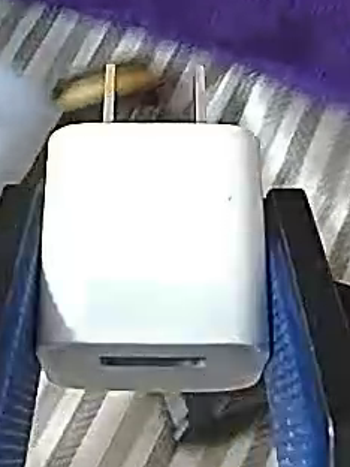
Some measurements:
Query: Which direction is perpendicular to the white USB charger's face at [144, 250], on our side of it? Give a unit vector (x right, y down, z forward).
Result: [-0.07, -0.37, -0.93]
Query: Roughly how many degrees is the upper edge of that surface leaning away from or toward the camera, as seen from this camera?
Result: away from the camera by 21°
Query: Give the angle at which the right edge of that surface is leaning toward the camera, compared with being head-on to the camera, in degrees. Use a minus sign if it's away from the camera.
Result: 6
